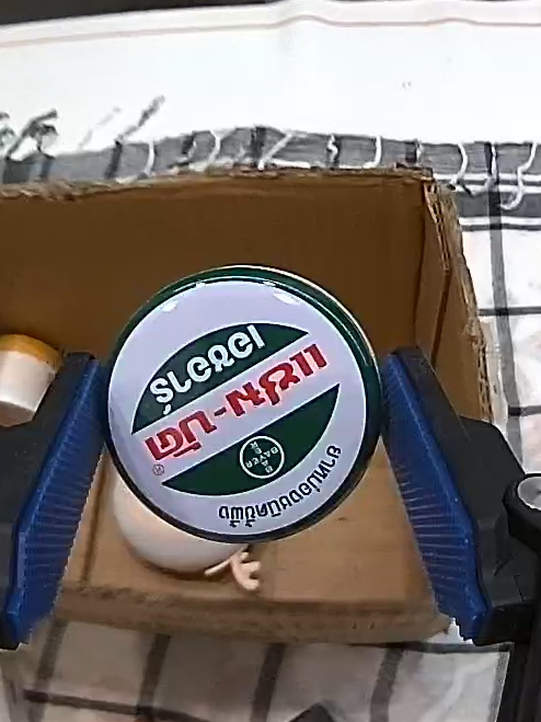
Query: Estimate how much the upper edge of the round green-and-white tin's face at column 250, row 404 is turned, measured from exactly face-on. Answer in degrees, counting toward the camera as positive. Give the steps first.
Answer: Normal (right, down, forward): x=-0.07, y=0.09, z=-0.99
Result: 9
